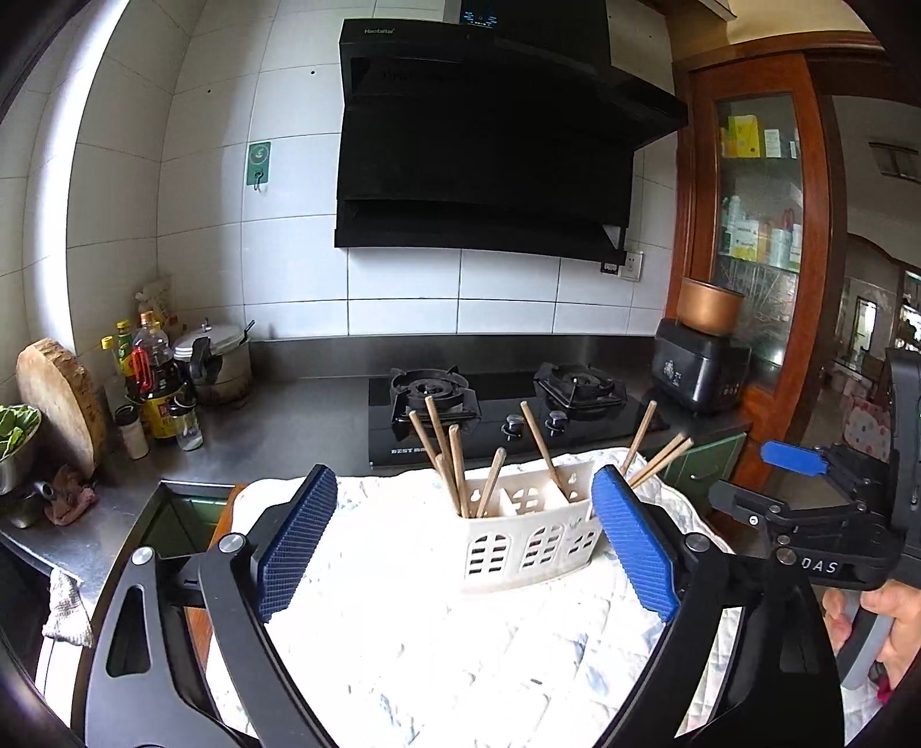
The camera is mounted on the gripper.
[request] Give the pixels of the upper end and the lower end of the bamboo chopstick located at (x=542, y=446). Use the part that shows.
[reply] (x=522, y=400) and (x=561, y=491)
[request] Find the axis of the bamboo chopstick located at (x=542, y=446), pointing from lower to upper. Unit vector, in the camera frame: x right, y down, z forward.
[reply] x=-0.43, y=-0.89, z=-0.17
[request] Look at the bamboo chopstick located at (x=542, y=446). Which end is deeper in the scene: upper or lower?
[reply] lower
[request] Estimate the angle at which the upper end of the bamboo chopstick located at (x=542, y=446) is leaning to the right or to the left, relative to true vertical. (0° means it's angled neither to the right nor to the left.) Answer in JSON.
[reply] {"direction": "left", "degrees": 30}
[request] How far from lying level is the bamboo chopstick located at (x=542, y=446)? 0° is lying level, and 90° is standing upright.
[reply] 60°
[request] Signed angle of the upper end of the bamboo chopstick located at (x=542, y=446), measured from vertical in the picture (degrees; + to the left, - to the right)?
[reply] 23
